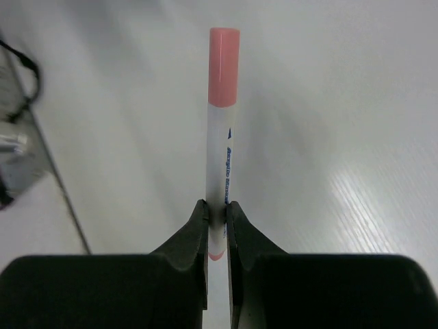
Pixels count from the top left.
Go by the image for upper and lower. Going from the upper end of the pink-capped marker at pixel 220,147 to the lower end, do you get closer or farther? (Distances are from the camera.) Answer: farther
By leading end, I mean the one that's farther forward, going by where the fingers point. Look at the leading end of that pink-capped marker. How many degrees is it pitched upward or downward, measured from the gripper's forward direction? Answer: 70 degrees up
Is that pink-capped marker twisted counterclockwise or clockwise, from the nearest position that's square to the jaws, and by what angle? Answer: 2 degrees CW
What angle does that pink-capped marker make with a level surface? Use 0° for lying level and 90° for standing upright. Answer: 27 degrees
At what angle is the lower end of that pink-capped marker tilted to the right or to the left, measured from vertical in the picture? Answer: 2 degrees left
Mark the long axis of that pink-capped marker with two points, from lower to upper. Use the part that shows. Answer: 216,260 and 224,28
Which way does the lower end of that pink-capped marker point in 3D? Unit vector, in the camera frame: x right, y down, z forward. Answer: (-0.03, 0.88, 0.47)
